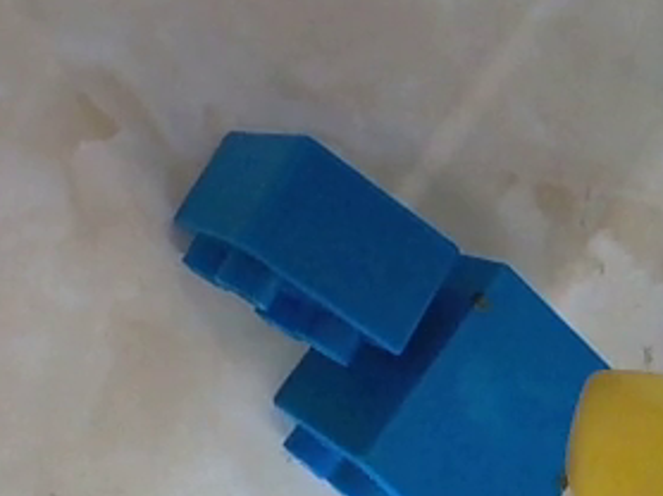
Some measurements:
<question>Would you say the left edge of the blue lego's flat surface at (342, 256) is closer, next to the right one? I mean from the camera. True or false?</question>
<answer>true</answer>
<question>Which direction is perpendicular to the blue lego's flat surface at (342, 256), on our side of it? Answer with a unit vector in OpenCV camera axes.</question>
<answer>(0.45, 0.10, -0.89)</answer>
